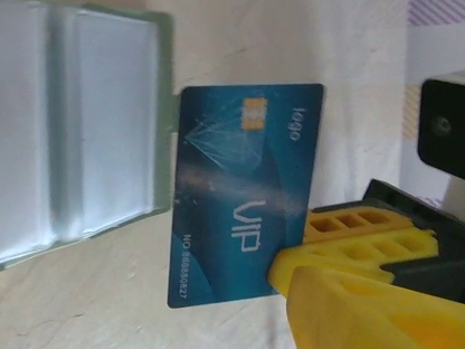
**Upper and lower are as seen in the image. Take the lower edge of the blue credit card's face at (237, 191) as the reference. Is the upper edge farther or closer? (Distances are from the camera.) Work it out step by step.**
Normal (right, down, forward): (0.43, 0.38, -0.82)
Result: Closer.

